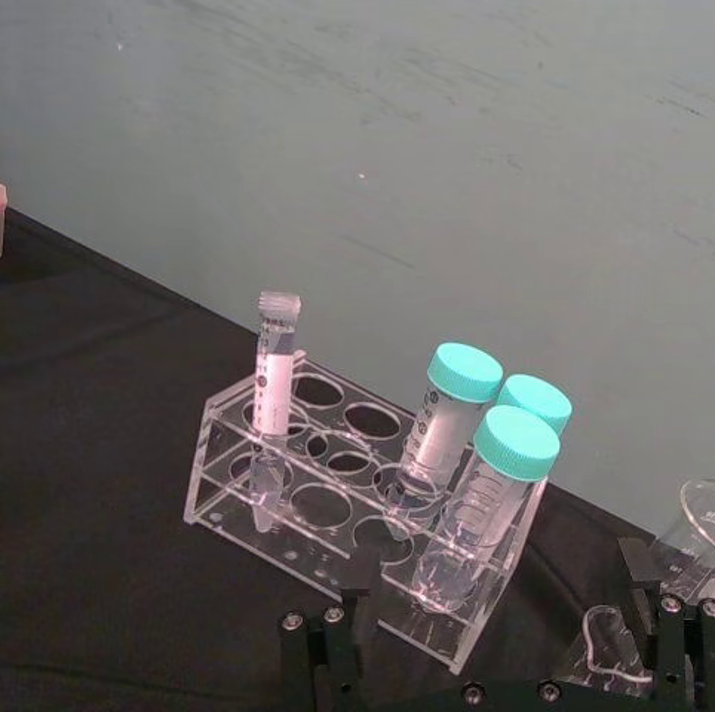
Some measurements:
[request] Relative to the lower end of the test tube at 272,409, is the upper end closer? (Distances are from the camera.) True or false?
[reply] true
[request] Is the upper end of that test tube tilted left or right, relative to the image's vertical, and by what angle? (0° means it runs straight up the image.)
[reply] right by 4°
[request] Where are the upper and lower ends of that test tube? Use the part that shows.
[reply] 279,292 and 264,531
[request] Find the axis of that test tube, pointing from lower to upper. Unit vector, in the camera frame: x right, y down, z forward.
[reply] x=0.11, y=-0.91, z=-0.40
